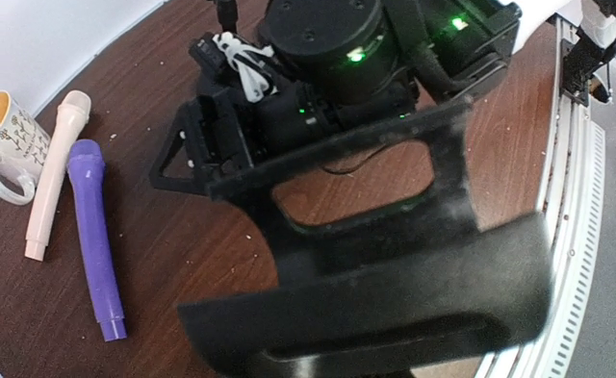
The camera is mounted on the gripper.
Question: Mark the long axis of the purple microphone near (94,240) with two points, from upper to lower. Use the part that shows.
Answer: (84,139) and (116,339)

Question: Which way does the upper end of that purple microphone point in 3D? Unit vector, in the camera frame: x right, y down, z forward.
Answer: [-0.35, -0.90, 0.26]

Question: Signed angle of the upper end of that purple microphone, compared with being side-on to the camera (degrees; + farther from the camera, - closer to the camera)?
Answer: 17

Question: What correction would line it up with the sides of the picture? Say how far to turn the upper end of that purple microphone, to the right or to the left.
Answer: Turn it 9 degrees to the right

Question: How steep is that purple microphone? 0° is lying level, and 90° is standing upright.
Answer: 6 degrees

